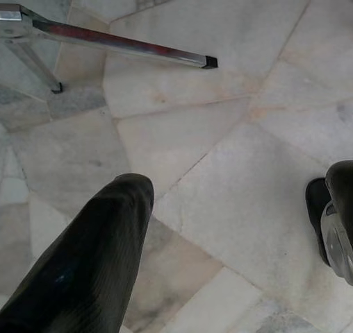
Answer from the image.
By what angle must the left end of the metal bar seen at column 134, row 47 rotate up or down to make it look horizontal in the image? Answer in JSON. {"turn": "down", "degrees": 12}
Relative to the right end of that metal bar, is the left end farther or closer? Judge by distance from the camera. closer
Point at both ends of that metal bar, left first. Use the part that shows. column 33, row 26 and column 217, row 64
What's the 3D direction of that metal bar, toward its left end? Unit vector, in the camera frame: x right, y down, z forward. x=-0.80, y=0.11, z=-0.58
